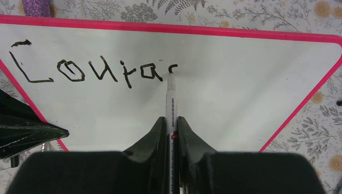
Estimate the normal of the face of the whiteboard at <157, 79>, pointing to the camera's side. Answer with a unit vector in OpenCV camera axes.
[0.01, 0.72, -0.70]
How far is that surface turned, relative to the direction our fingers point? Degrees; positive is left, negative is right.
-1
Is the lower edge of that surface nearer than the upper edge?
no
